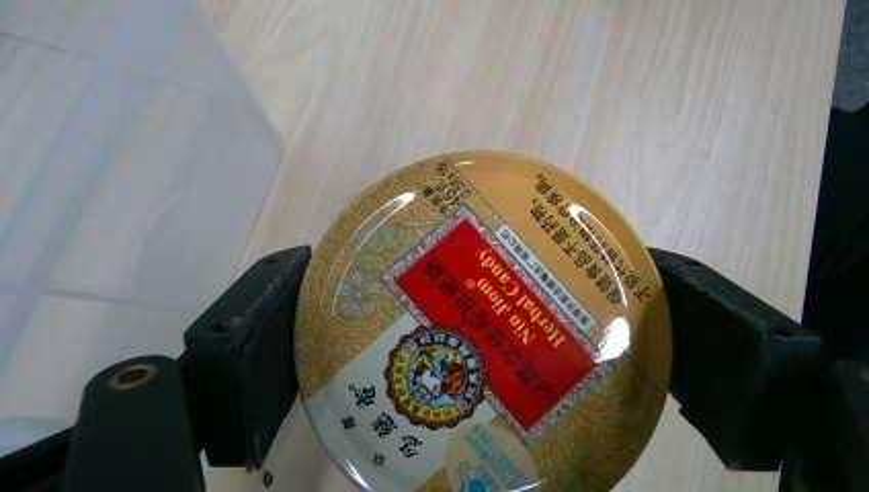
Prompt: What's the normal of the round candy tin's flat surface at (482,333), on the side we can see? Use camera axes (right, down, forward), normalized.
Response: (-0.01, -0.10, -1.00)

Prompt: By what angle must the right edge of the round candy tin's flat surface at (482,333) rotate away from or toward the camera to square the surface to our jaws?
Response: 0°

